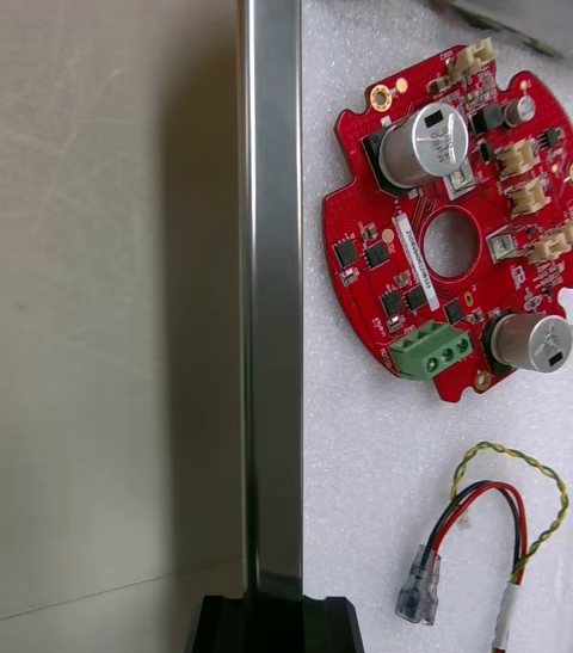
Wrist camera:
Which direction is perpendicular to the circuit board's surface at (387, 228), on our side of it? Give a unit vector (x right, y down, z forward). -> x=0.35, y=0.03, z=-0.93
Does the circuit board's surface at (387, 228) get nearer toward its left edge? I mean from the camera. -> yep
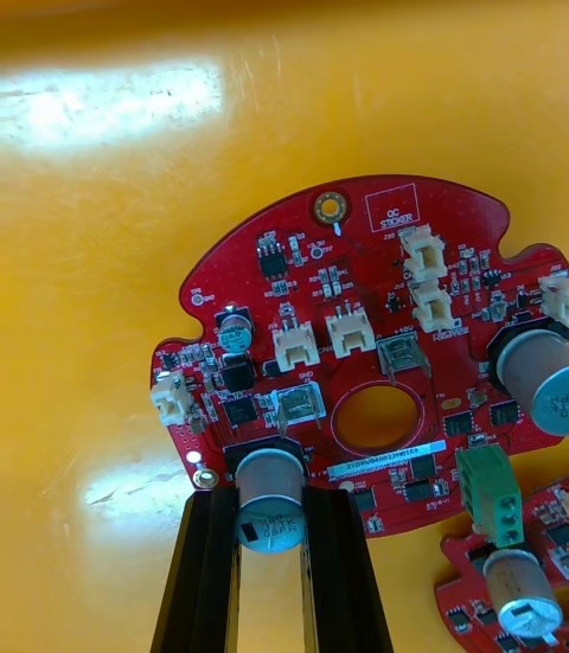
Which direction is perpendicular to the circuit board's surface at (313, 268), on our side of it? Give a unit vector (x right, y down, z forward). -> x=0.06, y=0.37, z=-0.93
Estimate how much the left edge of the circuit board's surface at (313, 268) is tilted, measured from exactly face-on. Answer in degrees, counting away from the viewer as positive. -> -7
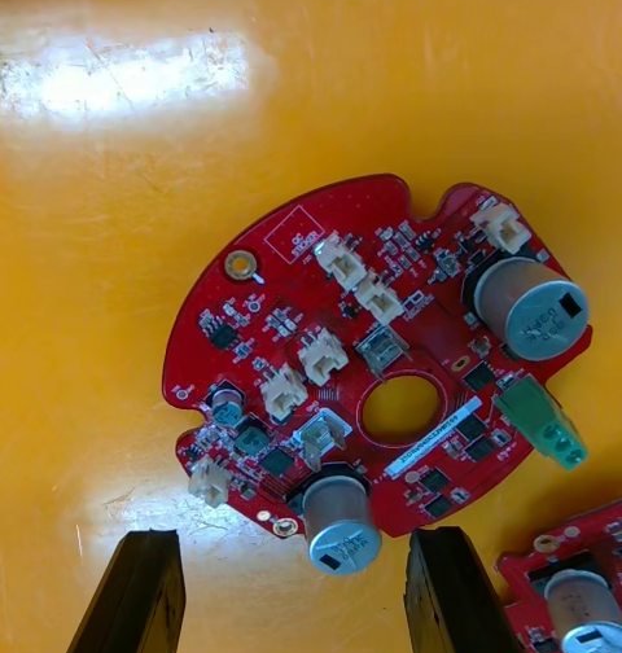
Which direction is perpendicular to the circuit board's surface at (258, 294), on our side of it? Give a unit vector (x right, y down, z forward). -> x=0.13, y=0.42, z=-0.90
